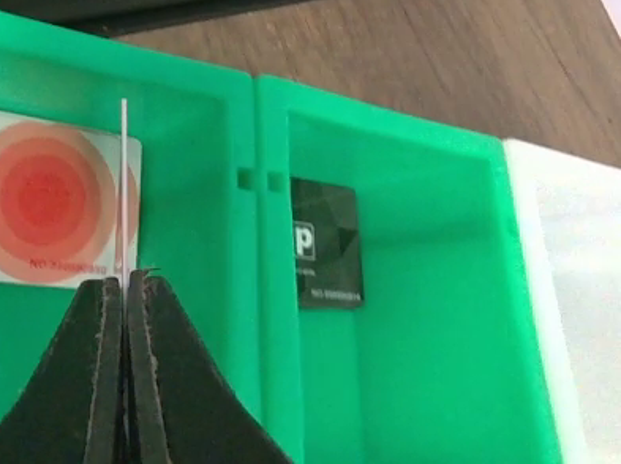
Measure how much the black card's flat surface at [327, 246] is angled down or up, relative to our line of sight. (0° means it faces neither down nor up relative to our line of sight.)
Up by 8 degrees

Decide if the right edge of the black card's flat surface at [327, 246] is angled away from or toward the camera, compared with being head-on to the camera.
Away

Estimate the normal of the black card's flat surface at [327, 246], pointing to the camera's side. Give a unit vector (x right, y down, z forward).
(0.66, -0.12, -0.74)

